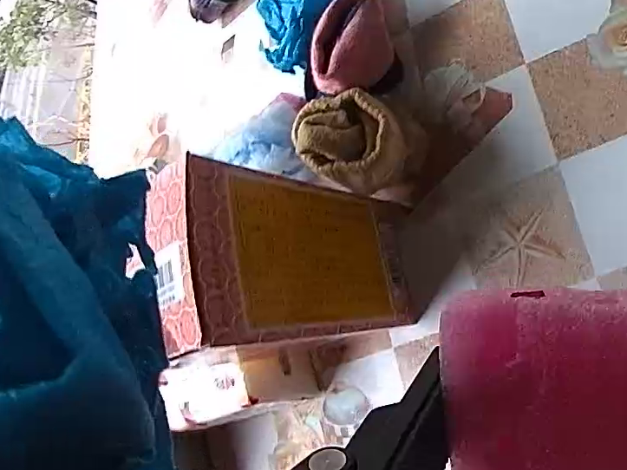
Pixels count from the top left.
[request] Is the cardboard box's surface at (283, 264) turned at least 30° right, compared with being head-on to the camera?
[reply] Yes
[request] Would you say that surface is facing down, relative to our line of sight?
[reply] No
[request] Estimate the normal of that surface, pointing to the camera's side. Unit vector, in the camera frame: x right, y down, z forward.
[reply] [0.70, -0.30, -0.65]
